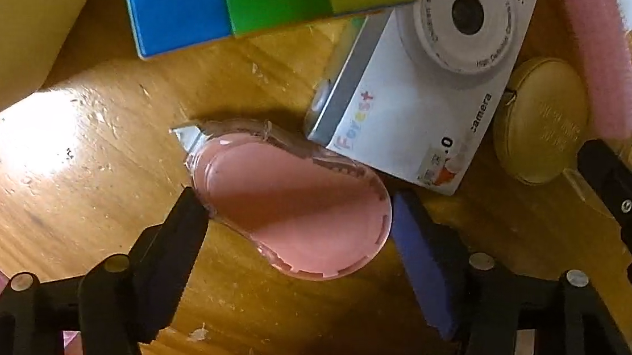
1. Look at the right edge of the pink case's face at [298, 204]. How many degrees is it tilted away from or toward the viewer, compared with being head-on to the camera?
6° away from the viewer
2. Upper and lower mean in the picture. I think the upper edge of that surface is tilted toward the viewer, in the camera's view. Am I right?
yep
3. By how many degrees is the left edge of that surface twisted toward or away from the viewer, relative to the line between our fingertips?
4° toward the viewer
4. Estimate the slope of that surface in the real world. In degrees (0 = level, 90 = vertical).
1°
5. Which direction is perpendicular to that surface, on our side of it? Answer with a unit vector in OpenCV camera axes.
(0.14, 0.38, -0.91)
